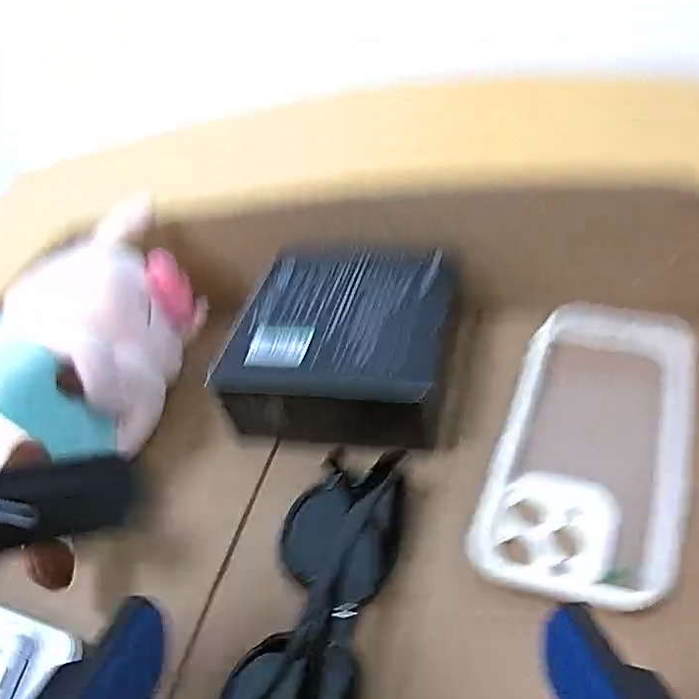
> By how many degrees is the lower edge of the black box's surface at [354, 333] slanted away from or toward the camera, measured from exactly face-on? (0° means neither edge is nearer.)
Toward by 49 degrees.
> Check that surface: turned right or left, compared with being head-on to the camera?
Left.
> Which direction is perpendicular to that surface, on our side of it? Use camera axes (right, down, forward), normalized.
(-0.15, -0.73, -0.67)
